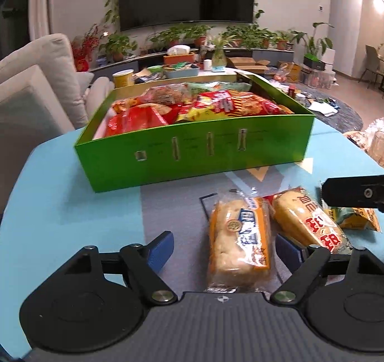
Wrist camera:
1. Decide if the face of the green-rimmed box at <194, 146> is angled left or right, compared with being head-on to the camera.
right
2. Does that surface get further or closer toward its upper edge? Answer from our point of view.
closer
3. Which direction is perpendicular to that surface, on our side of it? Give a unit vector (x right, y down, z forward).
x=0.14, y=0.64, z=-0.76
